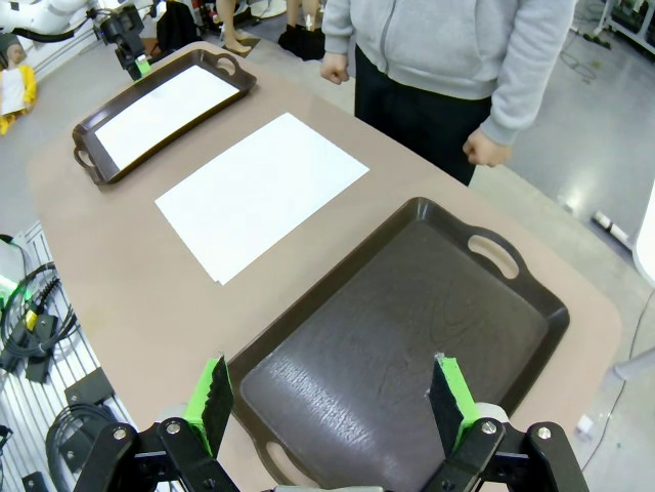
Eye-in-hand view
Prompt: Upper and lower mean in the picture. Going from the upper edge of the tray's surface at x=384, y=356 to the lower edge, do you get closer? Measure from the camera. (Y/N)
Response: Y

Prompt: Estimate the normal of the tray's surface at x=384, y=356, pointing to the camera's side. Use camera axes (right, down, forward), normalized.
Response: x=-0.06, y=-0.50, z=-0.86

